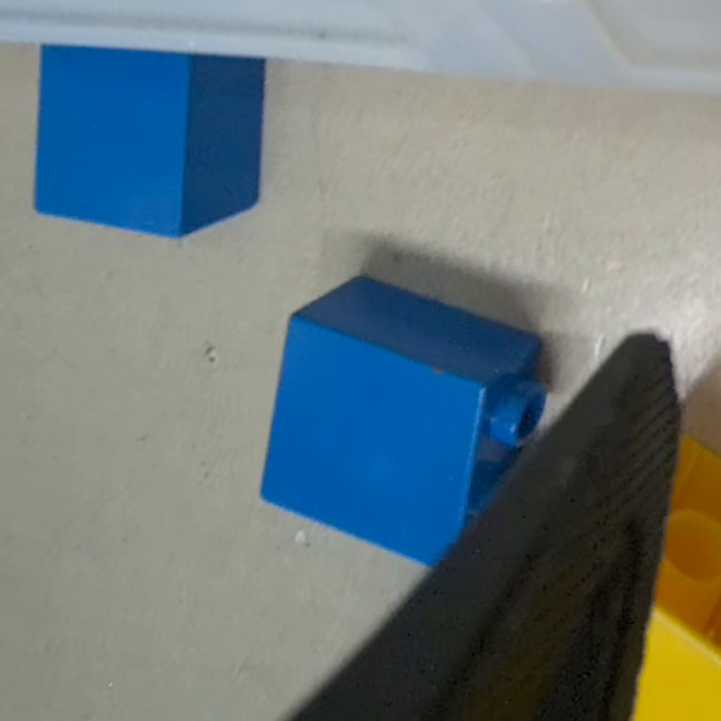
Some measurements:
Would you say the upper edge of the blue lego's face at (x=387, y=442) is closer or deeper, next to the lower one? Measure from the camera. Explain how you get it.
Normal (right, down, forward): x=-0.64, y=0.38, z=-0.67
Result: Closer
